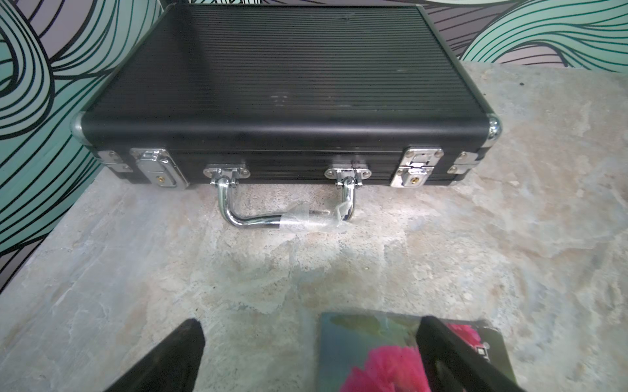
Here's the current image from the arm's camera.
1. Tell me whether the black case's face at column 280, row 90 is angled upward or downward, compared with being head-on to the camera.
up
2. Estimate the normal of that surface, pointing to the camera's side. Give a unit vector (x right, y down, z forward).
(0.00, -0.56, -0.83)
